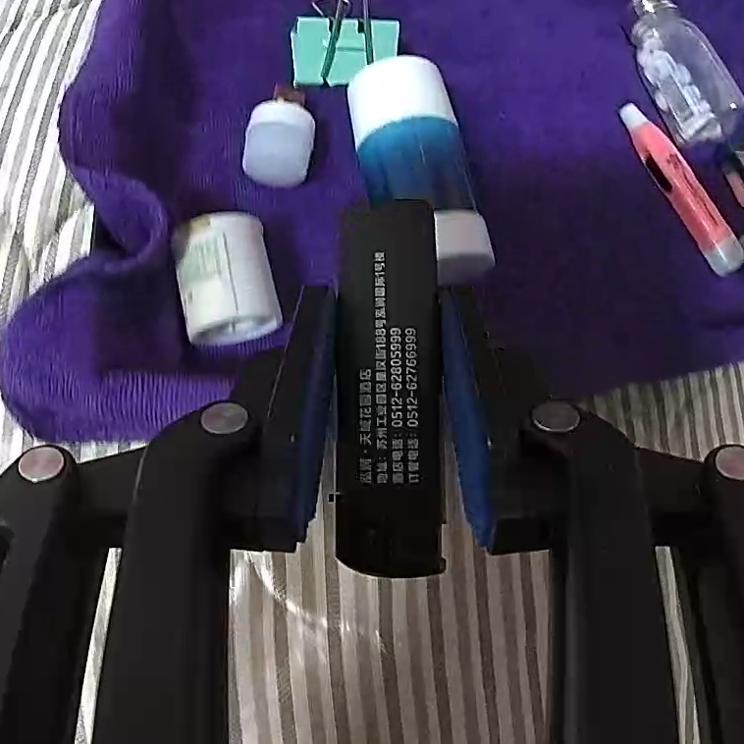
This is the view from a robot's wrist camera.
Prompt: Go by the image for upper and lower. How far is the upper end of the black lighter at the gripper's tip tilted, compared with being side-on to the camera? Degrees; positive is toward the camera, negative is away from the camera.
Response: -7

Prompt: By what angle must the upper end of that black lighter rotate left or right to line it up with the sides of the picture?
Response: 0 deg

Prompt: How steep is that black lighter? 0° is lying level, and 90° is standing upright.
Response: 4 deg

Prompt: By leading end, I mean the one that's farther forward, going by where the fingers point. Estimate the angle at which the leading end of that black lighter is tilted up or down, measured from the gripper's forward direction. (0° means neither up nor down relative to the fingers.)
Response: 45 deg up

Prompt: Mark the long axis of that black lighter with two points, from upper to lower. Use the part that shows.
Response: column 390, row 198 and column 388, row 578

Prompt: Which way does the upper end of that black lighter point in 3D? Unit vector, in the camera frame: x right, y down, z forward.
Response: [0.01, -0.99, 0.14]

